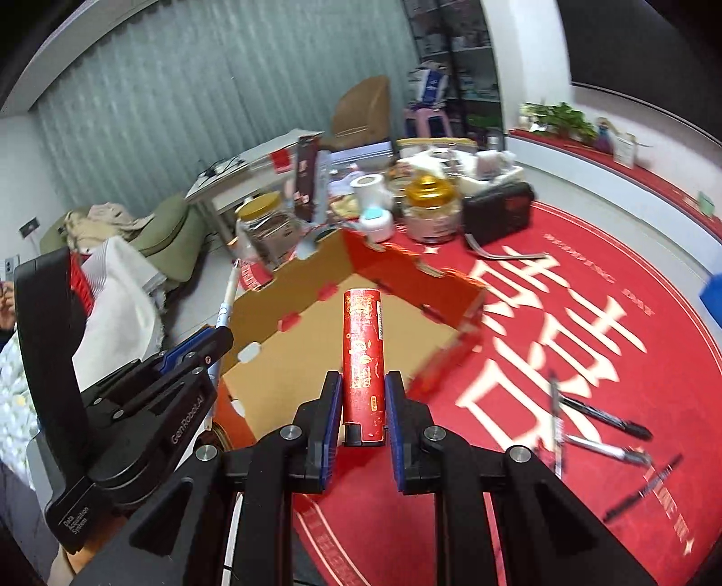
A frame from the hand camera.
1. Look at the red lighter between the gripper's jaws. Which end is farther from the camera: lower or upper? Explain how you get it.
Ends: upper (363, 288); lower (365, 446)
Axis, lower to upper (right, down, forward): x=-0.01, y=-0.80, z=0.60
Result: the upper end
